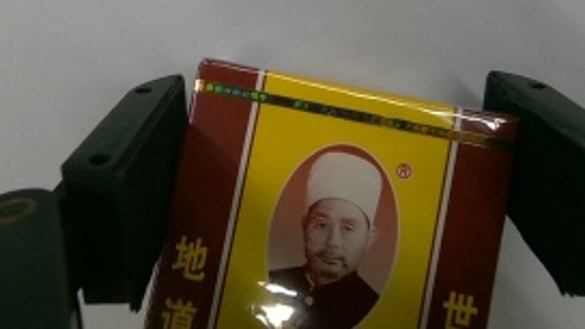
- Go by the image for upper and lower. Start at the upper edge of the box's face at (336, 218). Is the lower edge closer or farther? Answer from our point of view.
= Farther.
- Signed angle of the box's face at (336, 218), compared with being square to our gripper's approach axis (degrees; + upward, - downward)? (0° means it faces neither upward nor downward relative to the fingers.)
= 24
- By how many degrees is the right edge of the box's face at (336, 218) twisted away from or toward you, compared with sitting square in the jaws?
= Toward me by 2°.
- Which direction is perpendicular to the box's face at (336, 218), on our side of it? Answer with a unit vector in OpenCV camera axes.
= (-0.03, 0.10, -0.99)
